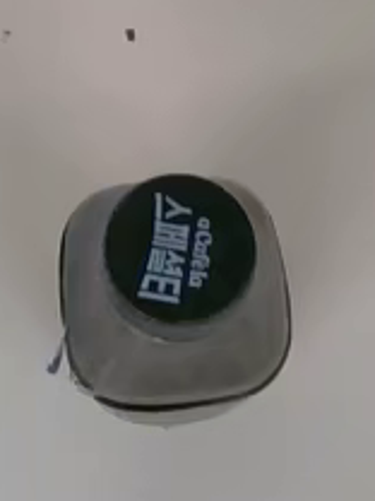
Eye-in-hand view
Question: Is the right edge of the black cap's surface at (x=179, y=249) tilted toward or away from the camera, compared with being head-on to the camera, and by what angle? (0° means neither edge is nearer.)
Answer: away by 1°

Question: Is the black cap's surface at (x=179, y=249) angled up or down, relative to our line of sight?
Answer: up

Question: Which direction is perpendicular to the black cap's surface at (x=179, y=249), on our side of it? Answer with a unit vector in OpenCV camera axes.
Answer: (0.03, -0.17, -0.99)

